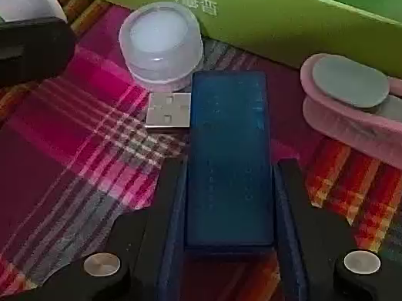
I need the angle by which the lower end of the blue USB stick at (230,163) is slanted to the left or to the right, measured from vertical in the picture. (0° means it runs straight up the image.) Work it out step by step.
Ends: lower (233,255); upper (227,71)
Result: right by 2°
